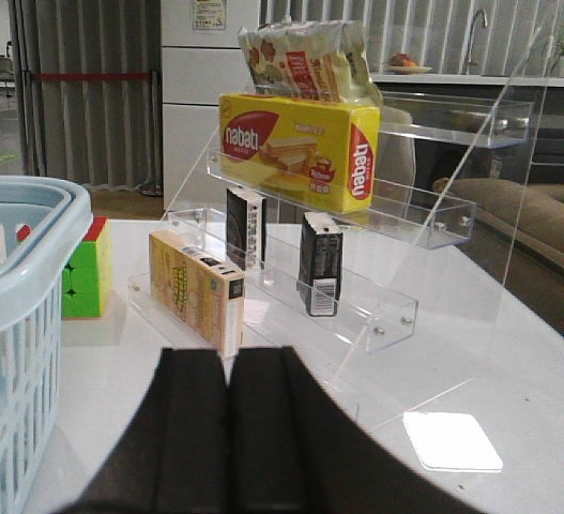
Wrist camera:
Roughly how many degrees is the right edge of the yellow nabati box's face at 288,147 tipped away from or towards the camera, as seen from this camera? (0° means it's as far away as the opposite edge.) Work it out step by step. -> Normal (right, down, forward): x=-0.76, y=0.21, z=-0.62
Result: Towards by 49 deg
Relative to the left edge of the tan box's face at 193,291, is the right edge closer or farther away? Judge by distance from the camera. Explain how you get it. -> Normal (right, down, forward): x=-0.77, y=0.16, z=-0.62
Result: Closer
